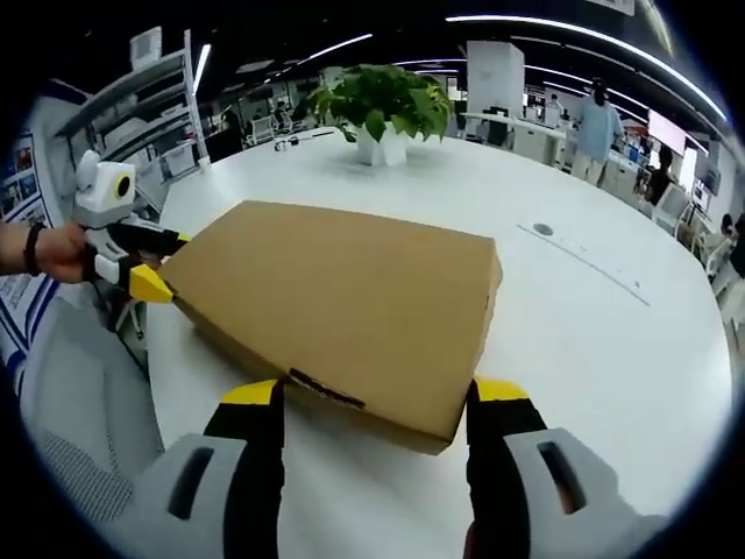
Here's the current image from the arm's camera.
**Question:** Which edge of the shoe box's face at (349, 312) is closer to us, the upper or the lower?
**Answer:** the lower edge

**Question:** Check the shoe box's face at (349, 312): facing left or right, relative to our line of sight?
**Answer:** left

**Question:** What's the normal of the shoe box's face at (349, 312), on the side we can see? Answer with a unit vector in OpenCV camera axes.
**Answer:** x=-0.09, y=-0.72, z=-0.69

